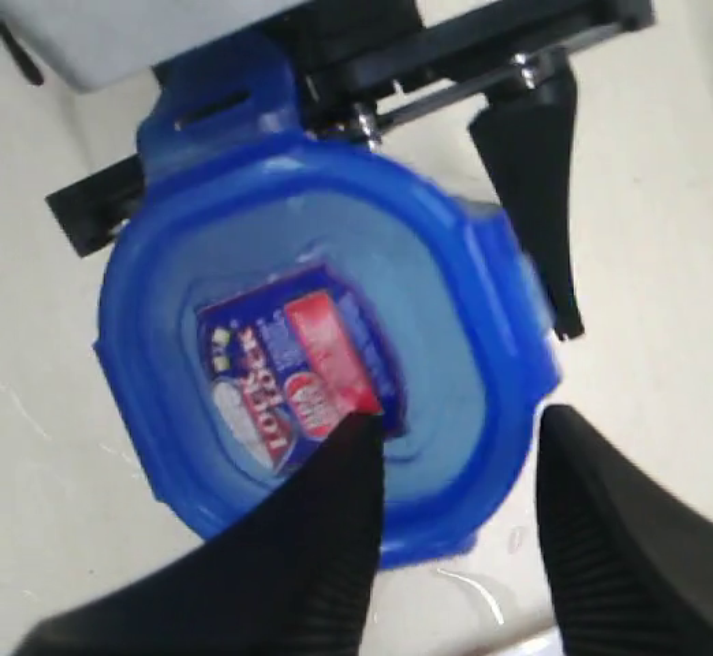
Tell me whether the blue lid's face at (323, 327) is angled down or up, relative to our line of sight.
down
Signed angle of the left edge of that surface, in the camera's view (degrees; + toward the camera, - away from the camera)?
-19
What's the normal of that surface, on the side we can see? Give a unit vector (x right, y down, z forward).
[-0.27, 0.26, -0.93]
